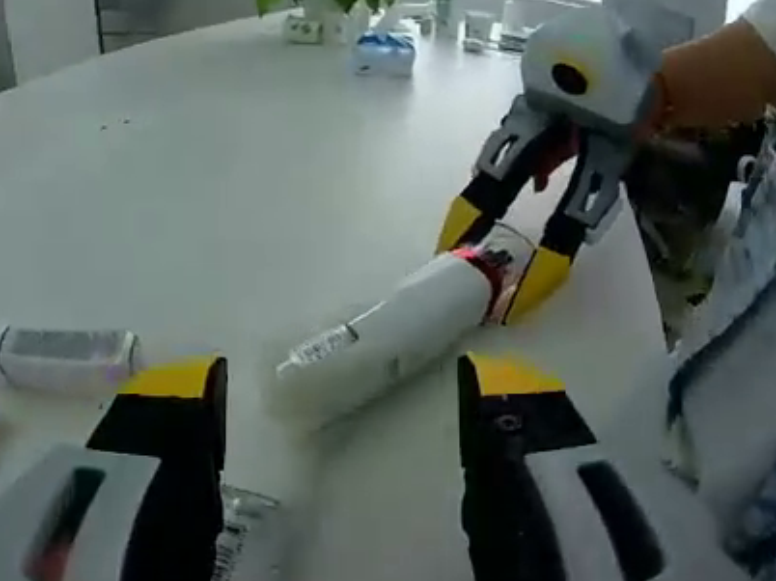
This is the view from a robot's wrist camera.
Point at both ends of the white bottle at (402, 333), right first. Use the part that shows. (525, 237) and (271, 414)
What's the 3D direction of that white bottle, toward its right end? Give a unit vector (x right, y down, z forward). (0.73, -0.46, 0.51)
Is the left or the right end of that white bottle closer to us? left
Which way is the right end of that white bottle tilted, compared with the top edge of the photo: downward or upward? up
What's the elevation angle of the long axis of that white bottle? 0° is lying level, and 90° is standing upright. 1°
